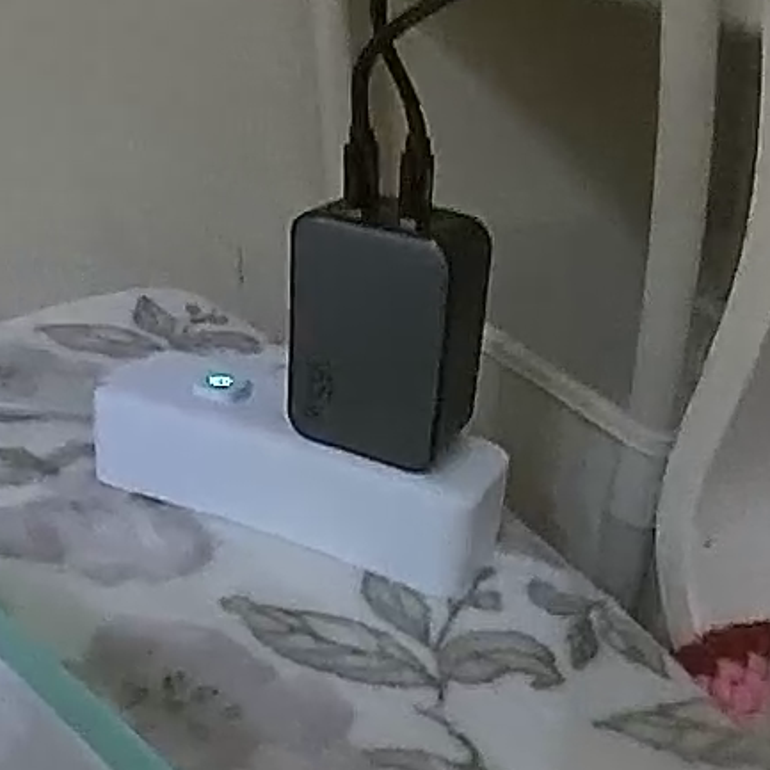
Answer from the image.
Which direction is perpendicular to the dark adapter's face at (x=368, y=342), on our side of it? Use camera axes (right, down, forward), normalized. [-0.29, 0.36, -0.89]
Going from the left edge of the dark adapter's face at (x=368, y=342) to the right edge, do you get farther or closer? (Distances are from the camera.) closer
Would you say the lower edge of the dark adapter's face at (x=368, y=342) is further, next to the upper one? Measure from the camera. yes
